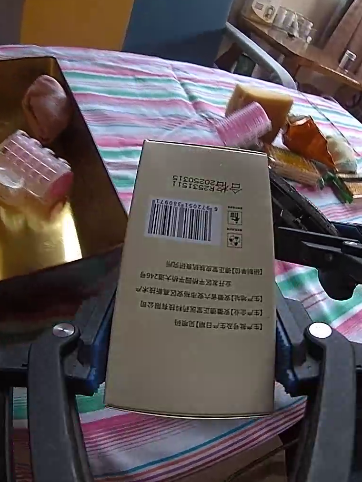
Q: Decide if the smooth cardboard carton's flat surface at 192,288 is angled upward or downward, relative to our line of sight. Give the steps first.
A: Normal (right, down, forward): x=0.04, y=-0.34, z=-0.94
Result: up
